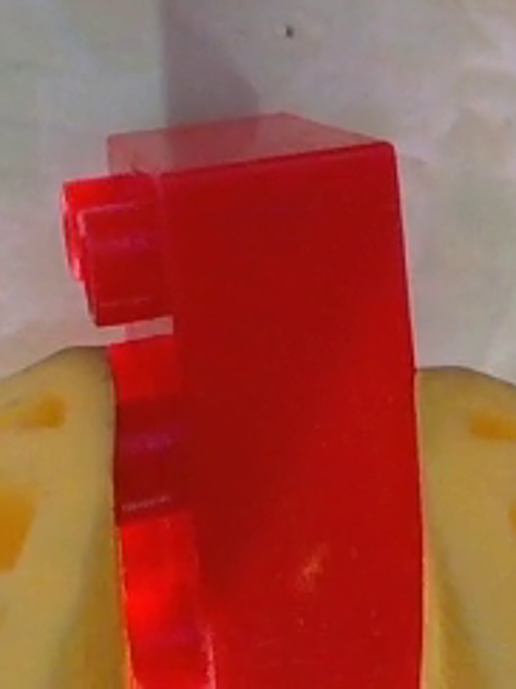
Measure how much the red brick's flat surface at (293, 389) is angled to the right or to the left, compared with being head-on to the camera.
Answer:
19° right.
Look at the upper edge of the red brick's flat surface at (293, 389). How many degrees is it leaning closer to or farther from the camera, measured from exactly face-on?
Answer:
12° closer.
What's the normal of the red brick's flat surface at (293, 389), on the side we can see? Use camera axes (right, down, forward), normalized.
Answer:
(0.28, 0.17, -0.94)
